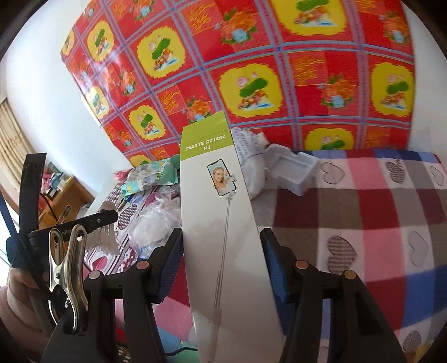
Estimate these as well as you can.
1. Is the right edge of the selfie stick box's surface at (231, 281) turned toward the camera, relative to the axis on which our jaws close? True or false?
true
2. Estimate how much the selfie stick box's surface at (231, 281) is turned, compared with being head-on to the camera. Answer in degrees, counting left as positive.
13
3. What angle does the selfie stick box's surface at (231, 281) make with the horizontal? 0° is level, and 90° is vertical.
9 deg
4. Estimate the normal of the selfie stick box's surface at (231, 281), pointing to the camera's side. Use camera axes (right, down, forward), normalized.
(-0.26, -0.62, -0.74)
